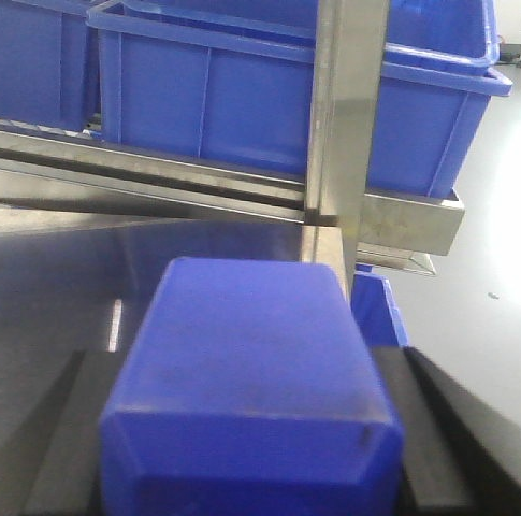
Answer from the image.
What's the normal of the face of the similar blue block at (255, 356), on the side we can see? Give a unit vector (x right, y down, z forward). x=-0.01, y=-0.93, z=-0.37
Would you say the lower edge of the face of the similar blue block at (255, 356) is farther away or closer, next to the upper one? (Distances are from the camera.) Closer.
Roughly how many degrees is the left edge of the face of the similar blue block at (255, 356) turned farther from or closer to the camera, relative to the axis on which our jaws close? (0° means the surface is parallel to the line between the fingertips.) 2 degrees farther from the camera.
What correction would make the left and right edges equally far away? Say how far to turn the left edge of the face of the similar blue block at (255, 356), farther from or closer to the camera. Turn it 1 degree closer to the camera.
